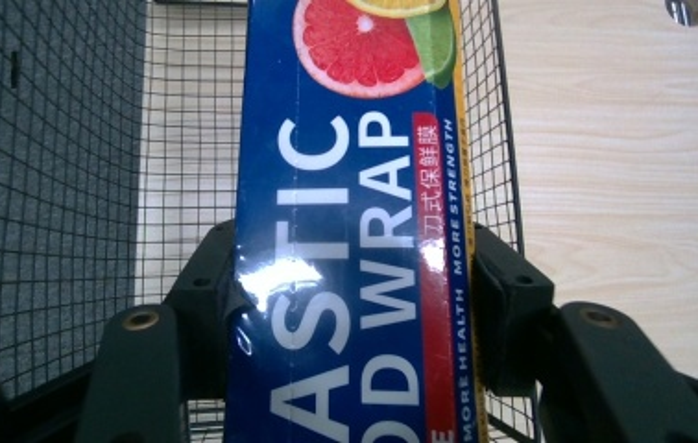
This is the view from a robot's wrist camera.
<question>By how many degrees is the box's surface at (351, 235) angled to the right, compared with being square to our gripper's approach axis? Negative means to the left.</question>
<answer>-3</answer>
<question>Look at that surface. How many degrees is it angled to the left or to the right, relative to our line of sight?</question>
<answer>To the right by 3 degrees.</answer>
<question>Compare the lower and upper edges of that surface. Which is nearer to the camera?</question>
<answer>The lower edge.</answer>
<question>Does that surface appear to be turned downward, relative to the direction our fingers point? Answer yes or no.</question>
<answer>No.</answer>
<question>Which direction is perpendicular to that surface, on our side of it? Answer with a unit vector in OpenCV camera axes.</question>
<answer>x=0.05, y=-0.21, z=-0.98</answer>
